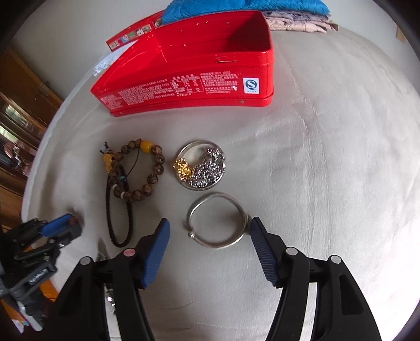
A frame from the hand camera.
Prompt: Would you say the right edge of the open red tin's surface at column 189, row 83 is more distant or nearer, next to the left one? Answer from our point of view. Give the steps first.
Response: Normal (right, down, forward): [-0.20, 0.91, -0.37]
Result: Nearer

